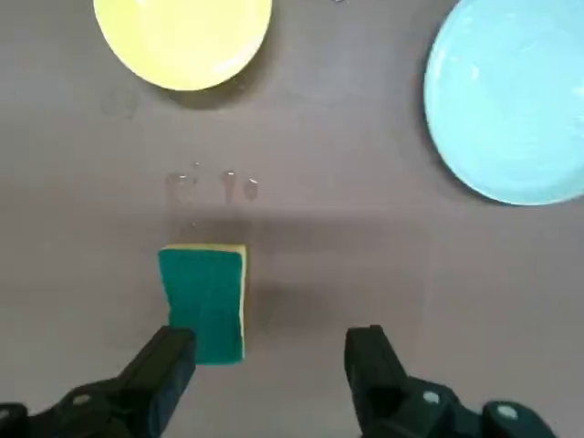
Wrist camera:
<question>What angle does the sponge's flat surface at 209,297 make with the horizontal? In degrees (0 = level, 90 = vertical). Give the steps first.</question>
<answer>Normal (right, down, forward): (0.02, 0.18, -0.98)
Up: (-0.01, 0.18, -0.98)
Result: 2 degrees</answer>
